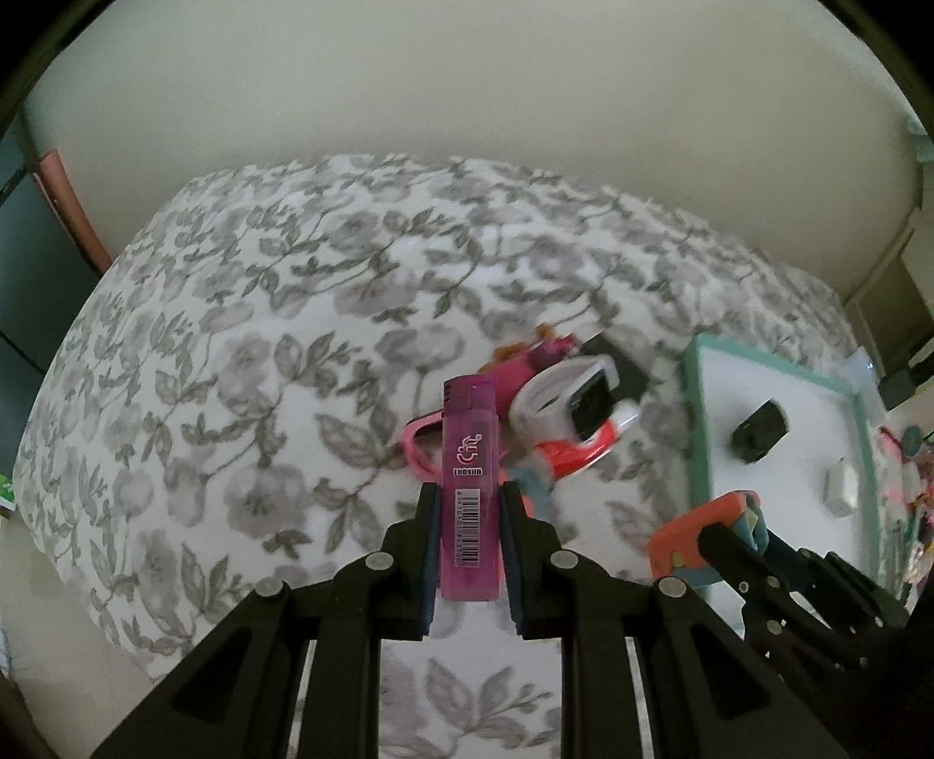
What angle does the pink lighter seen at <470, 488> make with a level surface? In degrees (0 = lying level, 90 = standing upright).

4°.

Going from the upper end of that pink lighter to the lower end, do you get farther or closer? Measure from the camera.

Closer.

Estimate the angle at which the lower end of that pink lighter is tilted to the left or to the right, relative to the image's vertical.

0°.

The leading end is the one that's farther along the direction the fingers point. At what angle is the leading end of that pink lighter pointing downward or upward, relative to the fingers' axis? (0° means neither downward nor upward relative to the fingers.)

53° upward.

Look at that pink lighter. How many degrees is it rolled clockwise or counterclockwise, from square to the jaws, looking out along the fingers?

0°.

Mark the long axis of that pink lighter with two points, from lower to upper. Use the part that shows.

<470, 600> and <469, 375>

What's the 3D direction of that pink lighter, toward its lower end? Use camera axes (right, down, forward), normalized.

[0.00, 0.91, -0.42]

